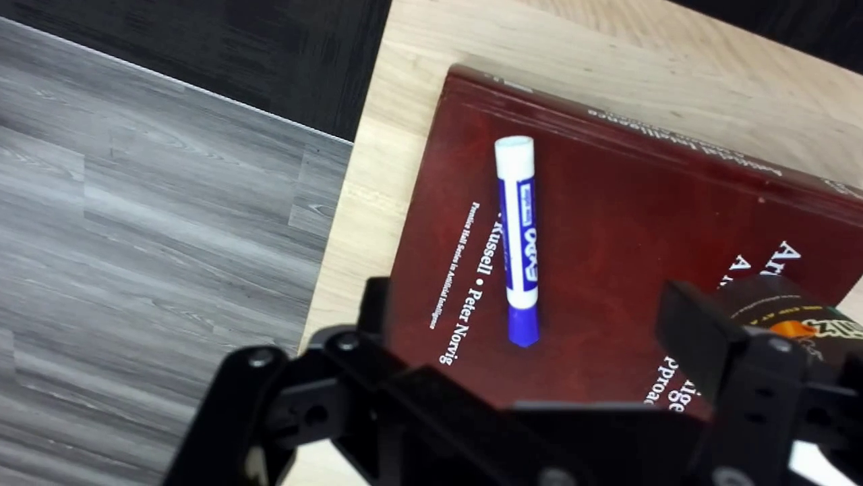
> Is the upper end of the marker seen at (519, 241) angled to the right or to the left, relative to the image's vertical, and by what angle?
3° to the left
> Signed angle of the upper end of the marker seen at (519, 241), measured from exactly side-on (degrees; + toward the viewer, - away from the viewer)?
26
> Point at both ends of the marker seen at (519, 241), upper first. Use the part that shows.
(514, 136) and (525, 346)
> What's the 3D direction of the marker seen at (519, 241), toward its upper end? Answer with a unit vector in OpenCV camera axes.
[-0.12, -0.90, -0.41]
